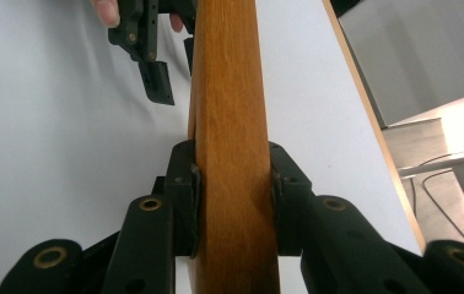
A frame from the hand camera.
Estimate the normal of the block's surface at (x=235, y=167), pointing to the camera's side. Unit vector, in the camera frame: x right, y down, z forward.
x=0.24, y=-0.25, z=-0.94
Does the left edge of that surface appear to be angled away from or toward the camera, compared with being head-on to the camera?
toward the camera
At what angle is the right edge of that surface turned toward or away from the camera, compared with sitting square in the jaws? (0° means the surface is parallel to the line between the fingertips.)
8° away from the camera
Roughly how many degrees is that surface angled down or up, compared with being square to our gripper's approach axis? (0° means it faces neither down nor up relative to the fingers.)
32° up
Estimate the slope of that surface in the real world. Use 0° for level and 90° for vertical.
19°
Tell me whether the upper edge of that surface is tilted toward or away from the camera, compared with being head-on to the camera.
away from the camera
